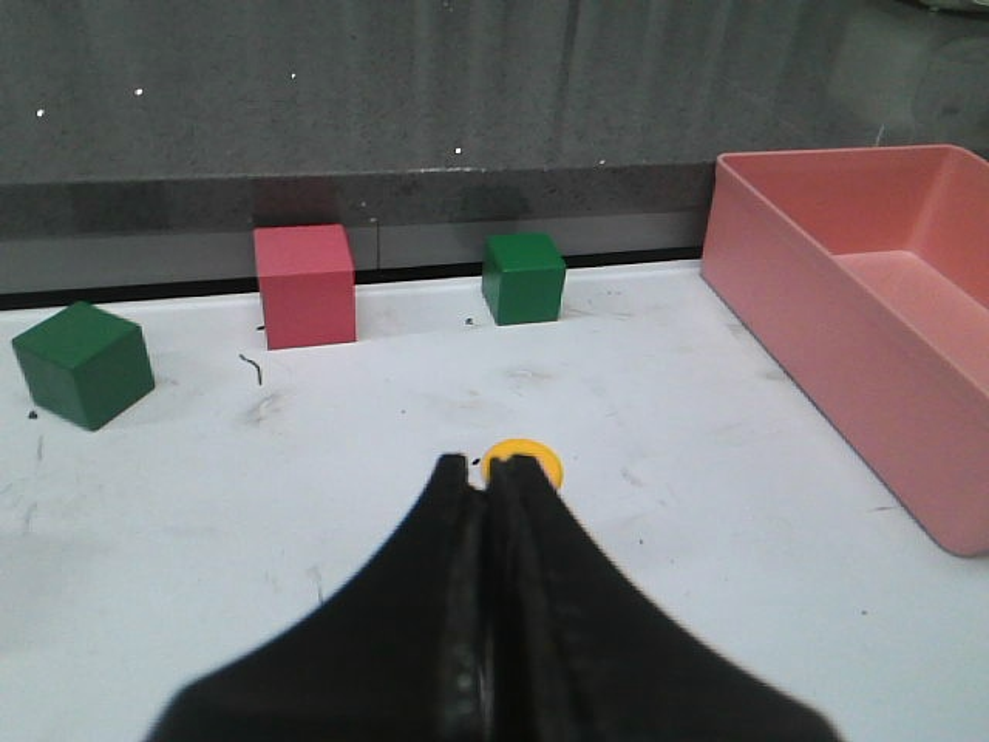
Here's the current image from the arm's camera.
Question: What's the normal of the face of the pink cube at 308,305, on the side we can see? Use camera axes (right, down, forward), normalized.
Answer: [0.26, 0.65, -0.71]

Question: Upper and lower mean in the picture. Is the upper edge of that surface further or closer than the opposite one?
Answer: closer

